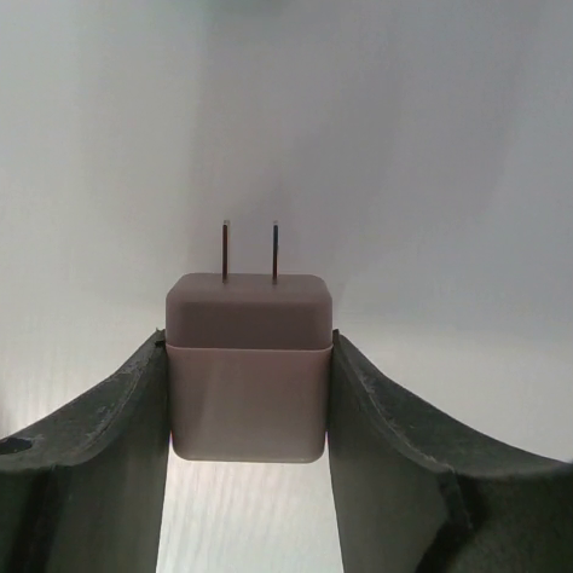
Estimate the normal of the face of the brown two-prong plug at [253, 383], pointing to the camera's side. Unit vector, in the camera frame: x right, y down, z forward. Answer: (0.04, 0.23, -0.97)
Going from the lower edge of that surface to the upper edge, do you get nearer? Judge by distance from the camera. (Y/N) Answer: Y
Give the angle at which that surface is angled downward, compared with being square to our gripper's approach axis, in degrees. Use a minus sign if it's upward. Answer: -38
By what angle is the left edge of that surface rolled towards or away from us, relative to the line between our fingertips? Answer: Away by 1 degree
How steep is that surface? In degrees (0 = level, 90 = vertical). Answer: 1 degree
